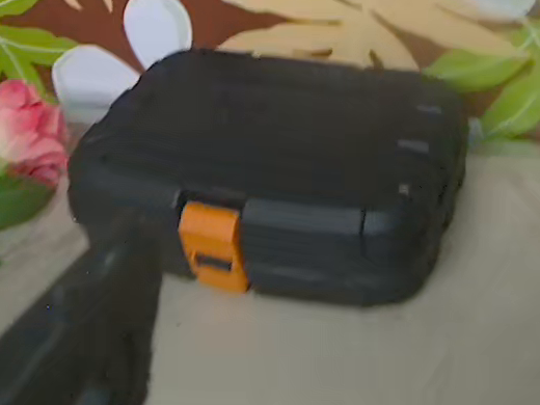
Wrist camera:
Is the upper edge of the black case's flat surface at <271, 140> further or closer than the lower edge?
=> Further.
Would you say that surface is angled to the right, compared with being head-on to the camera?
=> No.
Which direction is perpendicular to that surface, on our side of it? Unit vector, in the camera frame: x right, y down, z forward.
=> [-0.19, -0.72, -0.66]
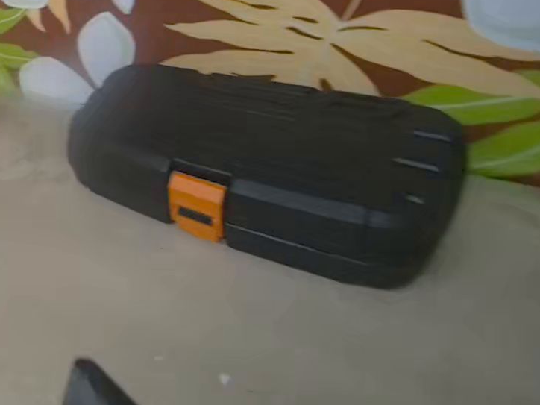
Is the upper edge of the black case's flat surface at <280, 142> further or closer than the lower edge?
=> Further.
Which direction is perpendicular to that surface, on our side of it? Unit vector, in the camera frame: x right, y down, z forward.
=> [0.09, -0.73, -0.68]
